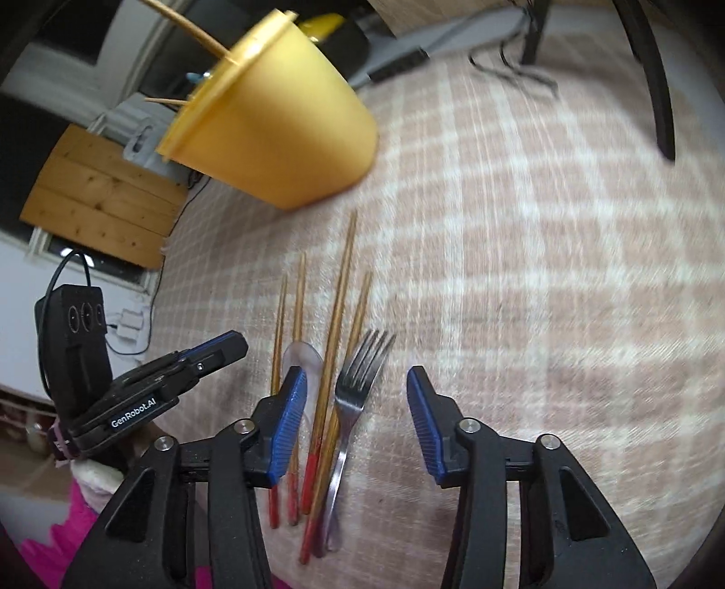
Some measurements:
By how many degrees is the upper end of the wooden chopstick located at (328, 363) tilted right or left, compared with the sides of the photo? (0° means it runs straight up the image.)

Right by 10°.

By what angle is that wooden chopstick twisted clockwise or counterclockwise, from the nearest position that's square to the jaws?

Clockwise by 10°.

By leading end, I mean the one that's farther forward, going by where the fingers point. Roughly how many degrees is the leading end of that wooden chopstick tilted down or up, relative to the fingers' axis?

Up by 60°.

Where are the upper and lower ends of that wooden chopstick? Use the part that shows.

(356, 210) and (305, 514)

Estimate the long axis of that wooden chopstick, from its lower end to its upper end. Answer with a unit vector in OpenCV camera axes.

[0.15, -0.95, 0.28]

